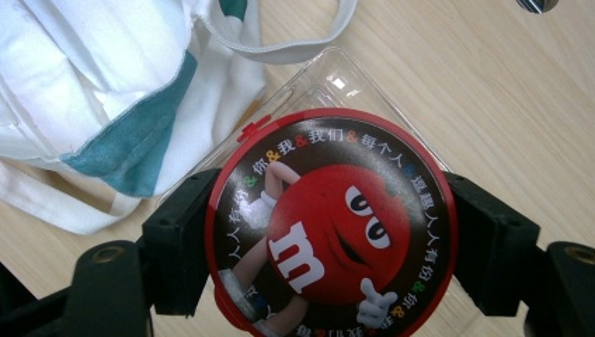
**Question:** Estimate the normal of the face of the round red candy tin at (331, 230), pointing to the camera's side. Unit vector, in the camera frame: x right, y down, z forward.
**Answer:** (0.00, -0.01, -1.00)

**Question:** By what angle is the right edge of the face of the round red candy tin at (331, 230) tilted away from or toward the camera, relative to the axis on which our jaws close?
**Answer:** 0 degrees

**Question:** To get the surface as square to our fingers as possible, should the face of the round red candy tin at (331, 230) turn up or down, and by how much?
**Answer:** turn it 19 degrees down

